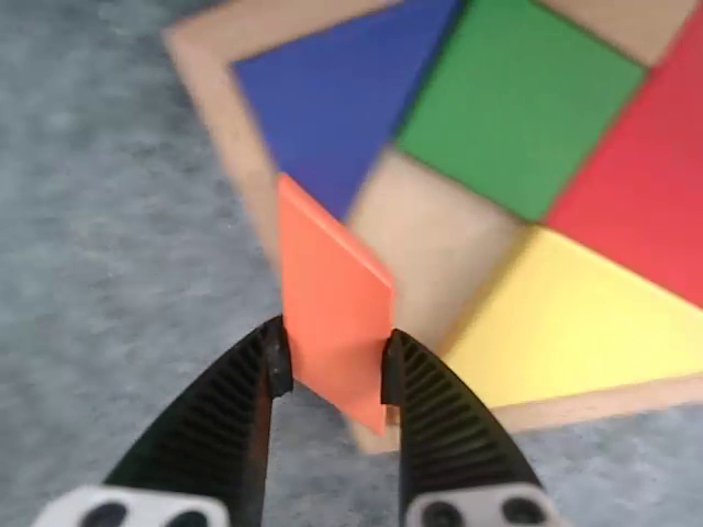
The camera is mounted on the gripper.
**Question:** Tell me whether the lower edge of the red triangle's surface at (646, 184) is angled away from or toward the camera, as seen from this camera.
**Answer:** away from the camera

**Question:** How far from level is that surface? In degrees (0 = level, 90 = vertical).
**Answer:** 2 degrees

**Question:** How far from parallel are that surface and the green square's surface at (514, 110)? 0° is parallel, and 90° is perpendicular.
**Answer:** 2 degrees

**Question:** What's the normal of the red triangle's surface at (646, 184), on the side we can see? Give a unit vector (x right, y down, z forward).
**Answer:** x=-0.04, y=0.43, z=-0.90

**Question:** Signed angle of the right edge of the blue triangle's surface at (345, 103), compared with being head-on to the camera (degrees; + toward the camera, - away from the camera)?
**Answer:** 4

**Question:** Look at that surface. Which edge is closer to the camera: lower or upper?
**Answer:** the upper edge

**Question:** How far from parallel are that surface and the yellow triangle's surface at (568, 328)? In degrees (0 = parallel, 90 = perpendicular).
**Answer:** 2 degrees

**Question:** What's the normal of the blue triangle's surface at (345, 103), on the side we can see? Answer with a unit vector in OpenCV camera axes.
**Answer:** x=-0.07, y=0.46, z=-0.88

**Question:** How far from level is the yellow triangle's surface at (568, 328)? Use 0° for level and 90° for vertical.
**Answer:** 1 degree

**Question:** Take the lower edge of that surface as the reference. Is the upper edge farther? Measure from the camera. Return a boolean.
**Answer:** false

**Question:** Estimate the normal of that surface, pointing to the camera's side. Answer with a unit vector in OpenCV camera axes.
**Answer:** x=-0.06, y=0.44, z=-0.90

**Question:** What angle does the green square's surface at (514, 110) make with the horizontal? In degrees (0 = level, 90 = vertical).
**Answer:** 0 degrees

